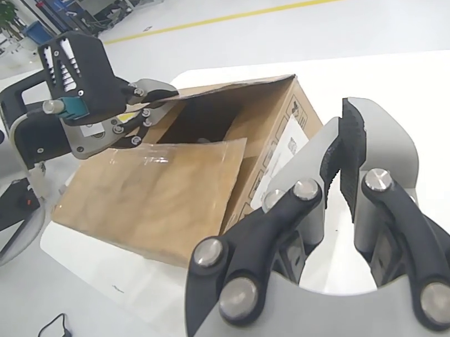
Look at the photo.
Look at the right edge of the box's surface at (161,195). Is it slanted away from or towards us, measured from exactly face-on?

towards

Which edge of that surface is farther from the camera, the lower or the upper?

upper

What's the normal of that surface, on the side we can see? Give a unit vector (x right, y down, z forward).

[-0.64, -0.39, -0.67]

